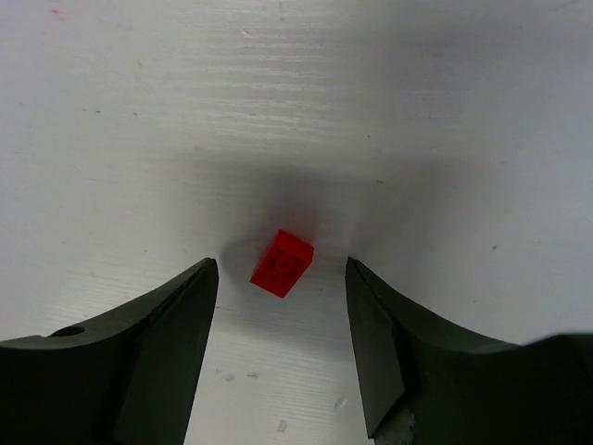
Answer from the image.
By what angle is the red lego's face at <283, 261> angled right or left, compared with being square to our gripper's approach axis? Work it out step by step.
Normal (right, down, forward): [-0.20, 0.44, -0.88]
Fingers: [0.01, -0.77, 0.64]
Result: Left by 12 deg.
